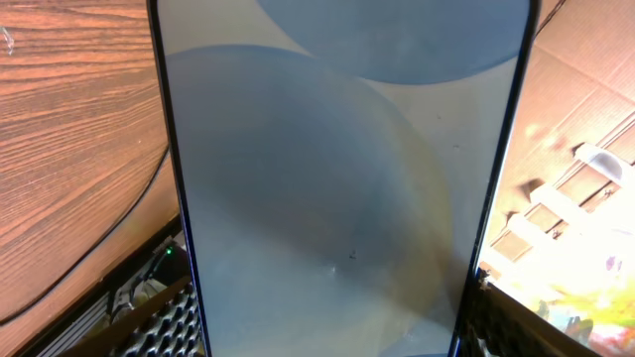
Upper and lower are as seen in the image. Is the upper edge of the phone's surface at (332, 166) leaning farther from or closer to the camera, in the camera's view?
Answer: closer
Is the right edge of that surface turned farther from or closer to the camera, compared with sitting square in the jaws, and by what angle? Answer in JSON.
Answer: {"direction": "closer", "degrees": 1}
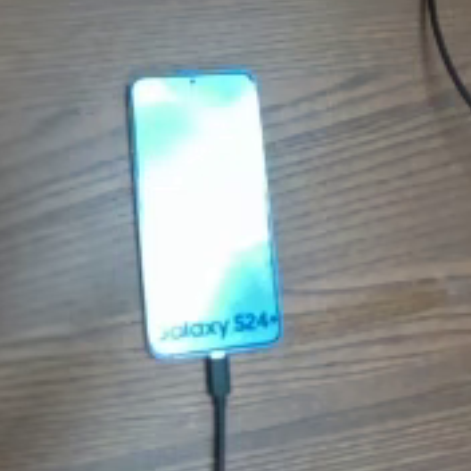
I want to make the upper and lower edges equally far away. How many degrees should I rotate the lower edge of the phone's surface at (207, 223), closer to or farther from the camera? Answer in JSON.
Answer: {"turn": "farther", "degrees": 4}
